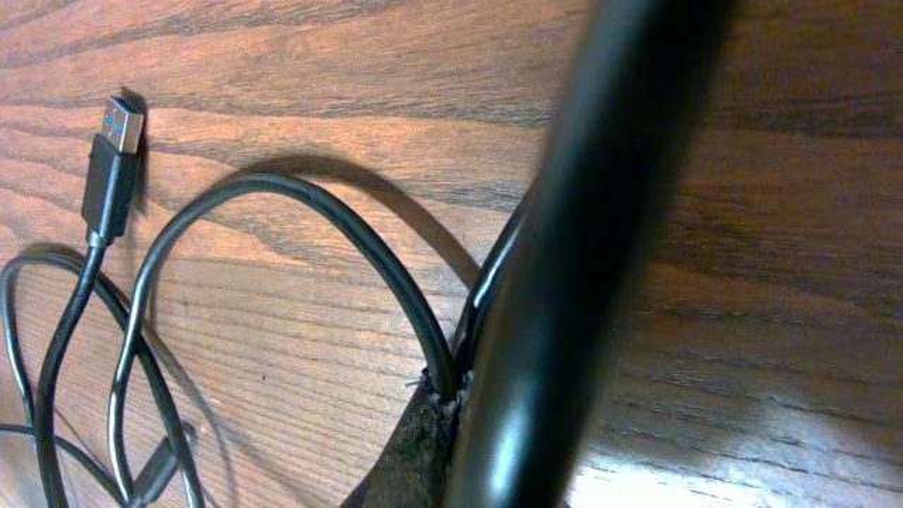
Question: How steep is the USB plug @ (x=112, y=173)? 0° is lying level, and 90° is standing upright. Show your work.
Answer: Ends: lower (x=102, y=246); upper (x=122, y=99)
Axis, upper to lower (right, down, forward): x=-0.41, y=0.82, z=0.39
Up: x=-0.49, y=0.29, z=-0.83
Result: 7°

